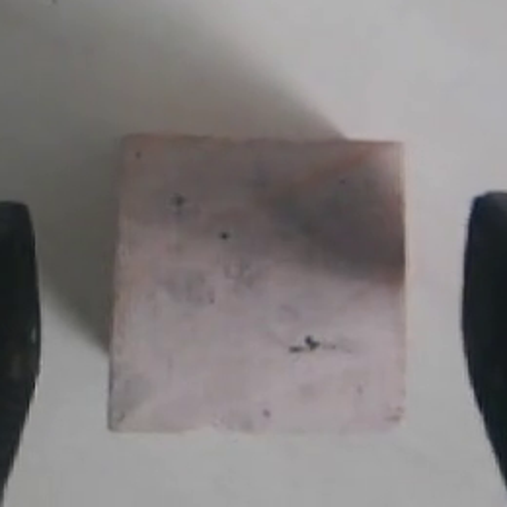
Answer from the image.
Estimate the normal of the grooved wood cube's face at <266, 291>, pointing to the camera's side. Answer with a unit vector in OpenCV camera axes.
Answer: [0.05, 0.11, -0.99]
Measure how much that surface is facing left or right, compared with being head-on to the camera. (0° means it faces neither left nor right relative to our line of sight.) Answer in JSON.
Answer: {"direction": "right", "degrees": 4}
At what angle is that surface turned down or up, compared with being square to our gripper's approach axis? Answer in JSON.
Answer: {"direction": "up", "degrees": 29}
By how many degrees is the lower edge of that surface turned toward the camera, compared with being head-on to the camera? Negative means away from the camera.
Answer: -9
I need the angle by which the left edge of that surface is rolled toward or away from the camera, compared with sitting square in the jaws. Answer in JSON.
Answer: {"direction": "toward", "degrees": 1}
